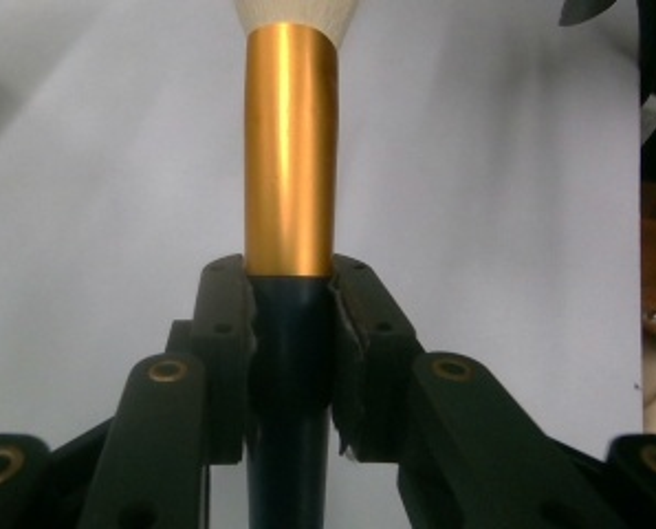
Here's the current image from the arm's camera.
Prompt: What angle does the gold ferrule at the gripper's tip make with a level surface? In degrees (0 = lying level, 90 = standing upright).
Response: 31°

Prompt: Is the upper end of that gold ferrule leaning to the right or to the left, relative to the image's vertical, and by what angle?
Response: to the left by 1°

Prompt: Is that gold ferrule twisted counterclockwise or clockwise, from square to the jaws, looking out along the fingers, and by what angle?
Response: counterclockwise by 1°

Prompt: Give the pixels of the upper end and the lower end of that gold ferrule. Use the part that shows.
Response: (x=290, y=24) and (x=292, y=276)

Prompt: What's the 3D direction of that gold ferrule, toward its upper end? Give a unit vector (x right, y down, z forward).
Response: x=0.00, y=-1.00, z=-0.08

